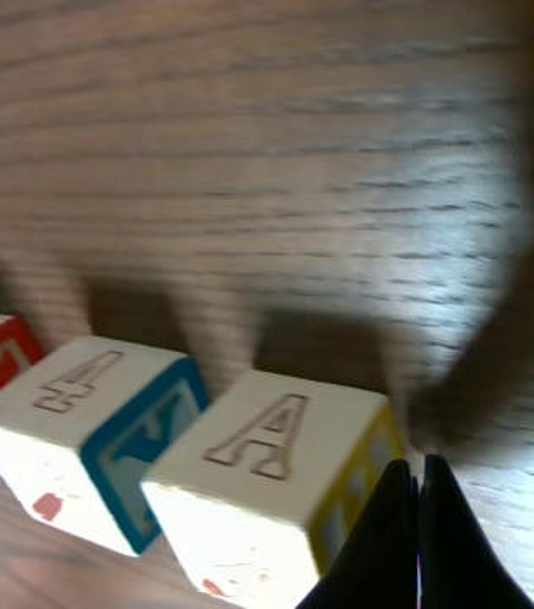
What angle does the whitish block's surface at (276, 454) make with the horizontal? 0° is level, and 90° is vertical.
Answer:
87°
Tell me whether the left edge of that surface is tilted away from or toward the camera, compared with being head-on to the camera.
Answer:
Away from the camera
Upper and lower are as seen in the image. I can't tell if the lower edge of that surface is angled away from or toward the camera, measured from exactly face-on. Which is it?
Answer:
Toward the camera
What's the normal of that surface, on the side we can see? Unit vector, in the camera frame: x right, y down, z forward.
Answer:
[-0.24, -0.83, -0.51]
